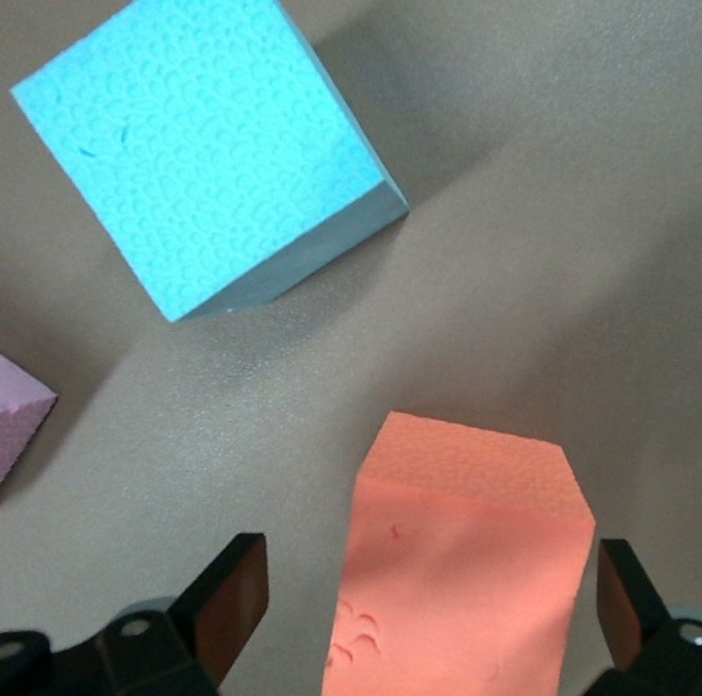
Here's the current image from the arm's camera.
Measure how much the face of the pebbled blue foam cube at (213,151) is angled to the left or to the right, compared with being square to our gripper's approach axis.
left by 1°
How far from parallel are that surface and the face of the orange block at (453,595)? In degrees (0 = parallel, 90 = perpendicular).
2°
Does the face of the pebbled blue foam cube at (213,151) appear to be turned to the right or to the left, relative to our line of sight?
left
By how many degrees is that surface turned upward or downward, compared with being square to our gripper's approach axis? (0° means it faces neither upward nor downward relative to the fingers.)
down by 4°
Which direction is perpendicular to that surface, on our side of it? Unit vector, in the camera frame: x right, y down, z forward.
x=-0.21, y=0.14, z=-0.97
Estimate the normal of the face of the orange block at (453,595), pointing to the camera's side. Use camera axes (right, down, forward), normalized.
x=-0.22, y=0.12, z=-0.97
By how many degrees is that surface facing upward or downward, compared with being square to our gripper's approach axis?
down by 2°
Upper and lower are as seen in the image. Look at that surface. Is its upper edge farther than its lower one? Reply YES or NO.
NO
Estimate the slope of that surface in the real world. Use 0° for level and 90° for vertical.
2°
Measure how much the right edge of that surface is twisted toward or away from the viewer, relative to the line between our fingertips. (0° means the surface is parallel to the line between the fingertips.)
toward by 1°
